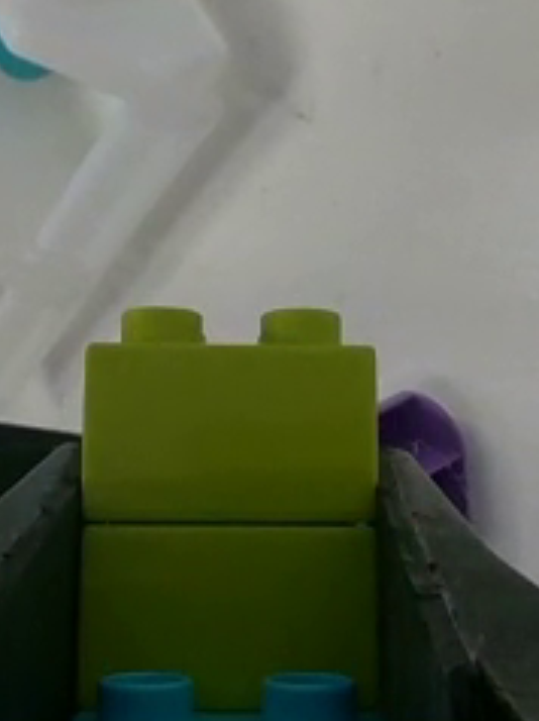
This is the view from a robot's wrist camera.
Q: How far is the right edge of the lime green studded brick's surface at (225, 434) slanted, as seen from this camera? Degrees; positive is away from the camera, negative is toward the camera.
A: 1
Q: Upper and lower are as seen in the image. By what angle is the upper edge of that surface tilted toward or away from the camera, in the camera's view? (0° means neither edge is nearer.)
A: 6° away
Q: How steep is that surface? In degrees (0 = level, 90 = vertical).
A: 60°
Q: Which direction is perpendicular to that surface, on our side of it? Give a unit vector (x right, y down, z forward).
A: (0.05, -0.17, -0.98)
